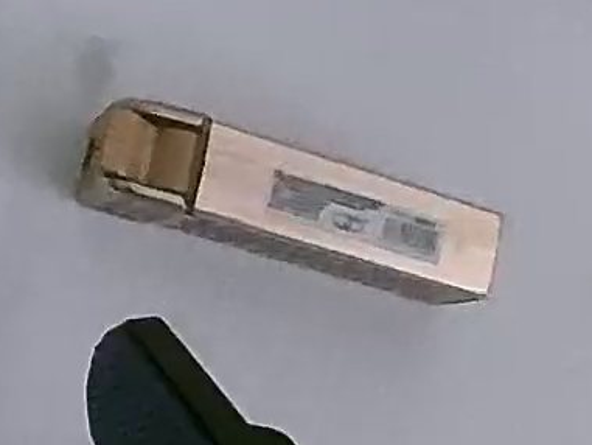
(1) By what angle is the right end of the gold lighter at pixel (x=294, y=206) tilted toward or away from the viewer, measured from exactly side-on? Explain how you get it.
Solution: Ends: right (x=495, y=270); left (x=88, y=140)
Axis, left to right (right, down, forward): (0.89, 0.28, 0.37)
Result: 23° away
